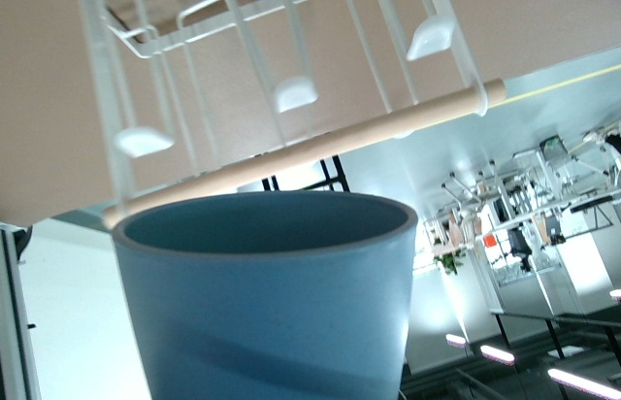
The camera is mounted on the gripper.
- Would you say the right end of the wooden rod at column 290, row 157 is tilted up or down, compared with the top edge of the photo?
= up
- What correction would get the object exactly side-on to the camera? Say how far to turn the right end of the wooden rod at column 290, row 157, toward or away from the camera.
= turn it 2° away from the camera
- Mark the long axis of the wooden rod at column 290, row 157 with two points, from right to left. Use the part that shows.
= column 479, row 98 and column 102, row 217
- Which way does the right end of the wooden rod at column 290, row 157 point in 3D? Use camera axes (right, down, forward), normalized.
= [0.95, -0.30, -0.01]
